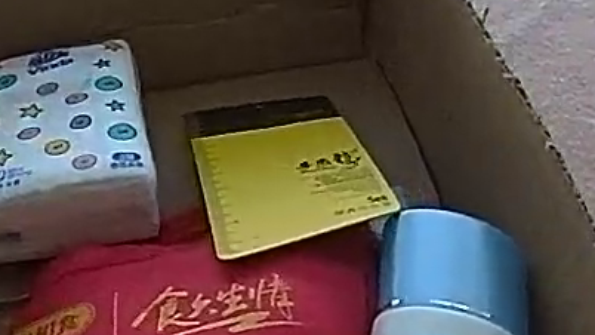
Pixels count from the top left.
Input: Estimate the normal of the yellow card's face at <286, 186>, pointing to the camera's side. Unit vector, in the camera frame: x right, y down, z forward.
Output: x=-0.12, y=-0.88, z=-0.46
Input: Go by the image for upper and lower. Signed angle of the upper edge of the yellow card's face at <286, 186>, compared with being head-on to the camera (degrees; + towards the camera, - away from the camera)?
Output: -61
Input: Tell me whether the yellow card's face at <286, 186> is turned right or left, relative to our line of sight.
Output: left
